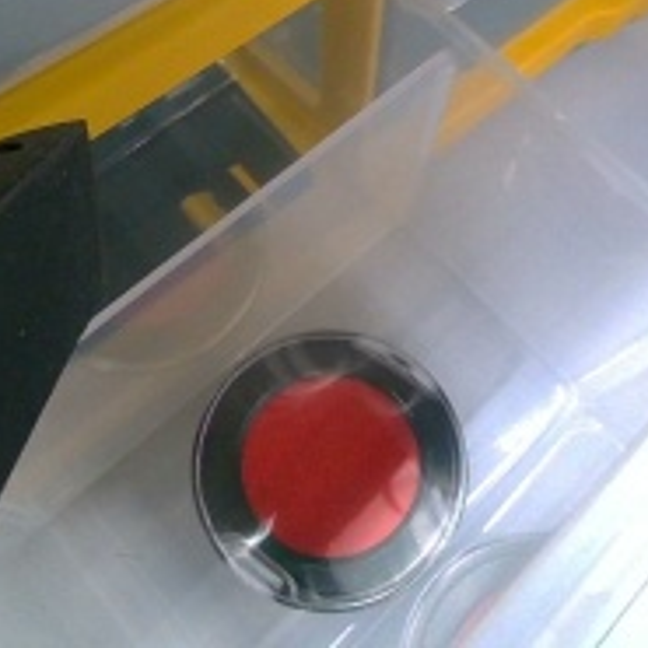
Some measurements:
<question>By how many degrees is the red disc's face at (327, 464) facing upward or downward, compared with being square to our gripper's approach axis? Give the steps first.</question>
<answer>Normal (right, down, forward): [-0.04, -0.28, -0.96]
Fingers: [0.05, -0.42, 0.91]
Result: 41 degrees up</answer>
